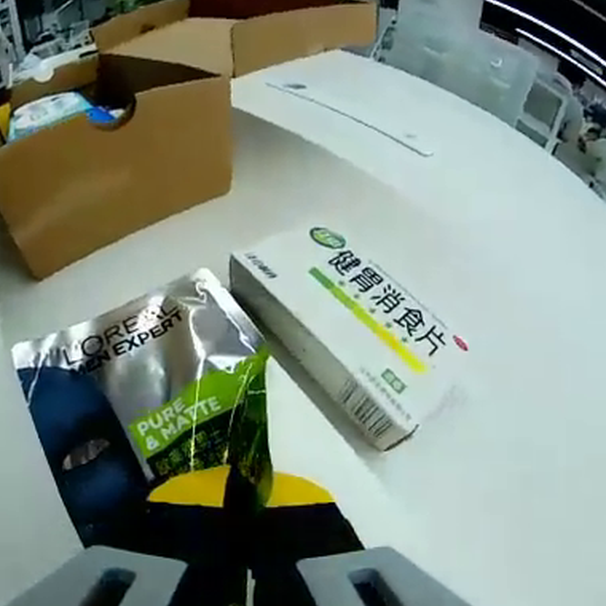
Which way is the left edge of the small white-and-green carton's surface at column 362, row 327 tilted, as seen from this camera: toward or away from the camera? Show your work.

Normal (right, down, forward): x=0.17, y=-0.62, z=-0.76
Result: toward

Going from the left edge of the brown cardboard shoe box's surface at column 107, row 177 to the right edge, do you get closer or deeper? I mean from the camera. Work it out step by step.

Normal (right, down, forward): x=0.67, y=0.65, z=-0.37
Result: deeper

